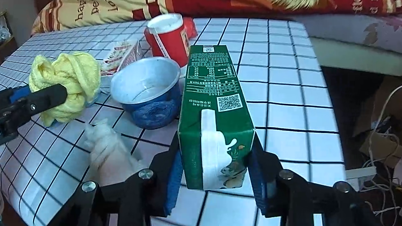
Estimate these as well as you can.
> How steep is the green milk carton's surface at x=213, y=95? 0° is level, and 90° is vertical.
7 deg
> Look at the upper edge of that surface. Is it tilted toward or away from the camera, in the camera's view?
away from the camera
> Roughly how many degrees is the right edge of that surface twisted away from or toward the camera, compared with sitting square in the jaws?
toward the camera by 2 deg
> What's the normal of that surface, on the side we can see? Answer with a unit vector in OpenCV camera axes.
(-0.07, -0.74, -0.67)
